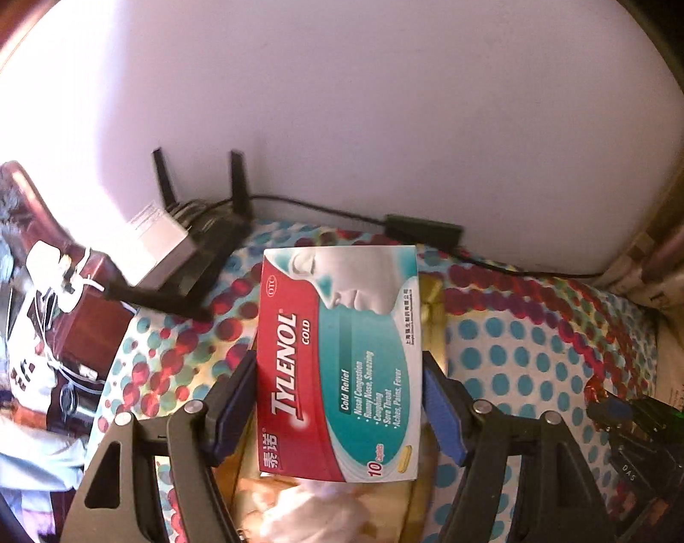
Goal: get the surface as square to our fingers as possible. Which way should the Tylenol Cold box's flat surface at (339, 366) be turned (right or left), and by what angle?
Turn it right by 6 degrees
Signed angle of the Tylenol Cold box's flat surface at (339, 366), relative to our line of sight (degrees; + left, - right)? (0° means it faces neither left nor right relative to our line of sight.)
4
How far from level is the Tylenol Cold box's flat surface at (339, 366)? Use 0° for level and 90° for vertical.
14 degrees
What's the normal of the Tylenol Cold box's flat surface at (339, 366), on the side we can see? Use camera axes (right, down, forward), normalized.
(-0.06, -0.37, -0.93)
